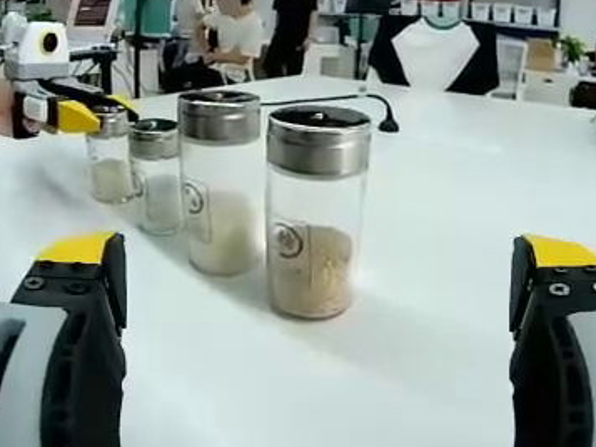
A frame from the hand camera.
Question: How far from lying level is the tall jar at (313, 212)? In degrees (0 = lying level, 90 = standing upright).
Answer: 88°

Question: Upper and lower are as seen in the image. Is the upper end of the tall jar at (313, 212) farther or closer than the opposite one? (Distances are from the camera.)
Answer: closer

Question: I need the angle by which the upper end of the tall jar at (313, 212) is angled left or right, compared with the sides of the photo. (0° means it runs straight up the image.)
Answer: right by 1°

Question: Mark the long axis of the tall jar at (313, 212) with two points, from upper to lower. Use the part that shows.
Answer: (315, 106) and (311, 318)

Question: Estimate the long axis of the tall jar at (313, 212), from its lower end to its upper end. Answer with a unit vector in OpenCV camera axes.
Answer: x=0.00, y=-0.85, z=-0.52

